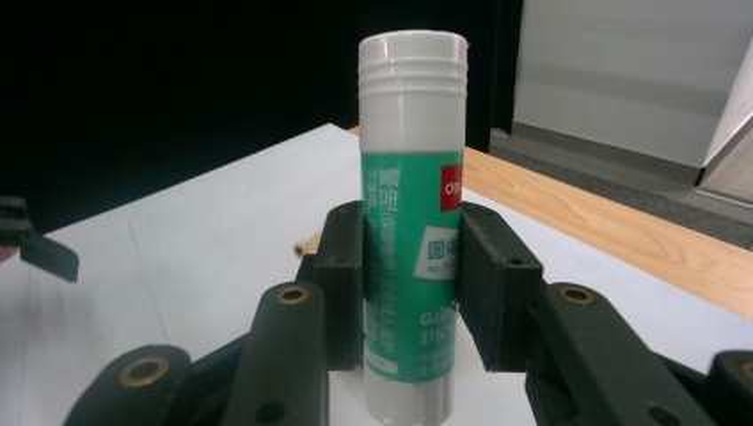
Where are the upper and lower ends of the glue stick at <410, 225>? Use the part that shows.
<406, 31> and <414, 425>
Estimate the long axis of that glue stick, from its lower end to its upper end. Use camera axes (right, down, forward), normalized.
(-0.04, -0.98, -0.17)
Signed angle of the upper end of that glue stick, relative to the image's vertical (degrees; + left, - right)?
1
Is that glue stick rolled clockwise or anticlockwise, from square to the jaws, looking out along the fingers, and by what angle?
2° anticlockwise
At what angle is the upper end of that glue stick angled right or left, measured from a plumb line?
5° right
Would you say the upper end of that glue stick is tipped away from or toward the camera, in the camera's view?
toward the camera
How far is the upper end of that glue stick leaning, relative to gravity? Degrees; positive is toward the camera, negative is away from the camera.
-26
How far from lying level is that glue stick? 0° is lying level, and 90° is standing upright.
64°
